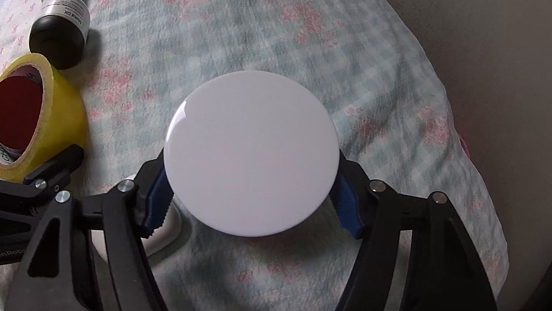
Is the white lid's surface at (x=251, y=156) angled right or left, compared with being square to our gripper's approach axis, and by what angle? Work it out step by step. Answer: Normal (right, down, forward): [0.10, -0.21, -0.97]
Fingers: [-0.10, -0.55, 0.83]
Result: Left by 1 degree.
